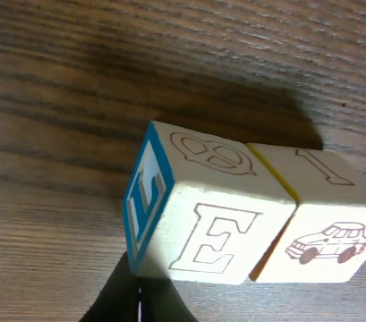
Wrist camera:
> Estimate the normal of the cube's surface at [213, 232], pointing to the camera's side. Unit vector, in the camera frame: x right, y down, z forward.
[0.21, 0.49, -0.84]
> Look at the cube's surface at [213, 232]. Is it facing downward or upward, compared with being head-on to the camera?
Downward.
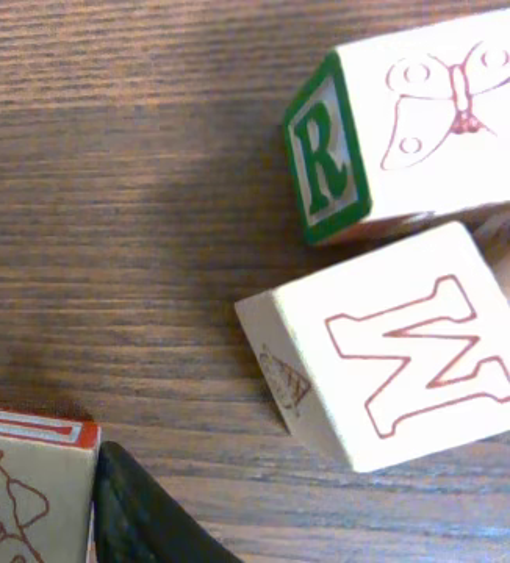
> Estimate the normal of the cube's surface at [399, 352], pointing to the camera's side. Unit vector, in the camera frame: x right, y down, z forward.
[0.24, -0.17, -0.96]
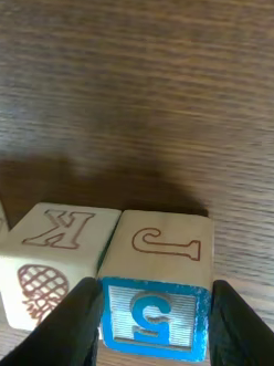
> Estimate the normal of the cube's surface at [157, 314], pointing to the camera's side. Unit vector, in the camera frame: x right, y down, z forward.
[-0.18, 0.43, -0.88]
